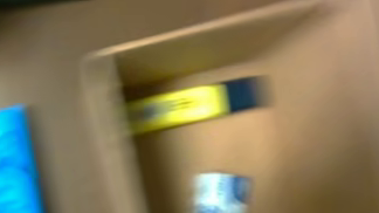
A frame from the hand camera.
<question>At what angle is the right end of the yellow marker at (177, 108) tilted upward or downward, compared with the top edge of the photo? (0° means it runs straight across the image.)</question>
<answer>Up by 15°.</answer>
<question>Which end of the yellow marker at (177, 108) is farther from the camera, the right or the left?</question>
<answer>Right.</answer>
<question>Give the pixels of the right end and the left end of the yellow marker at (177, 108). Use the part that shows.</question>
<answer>(227, 95) and (130, 120)</answer>
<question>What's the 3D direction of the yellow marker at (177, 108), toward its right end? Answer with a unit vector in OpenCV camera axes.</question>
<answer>x=0.95, y=-0.22, z=0.21</answer>
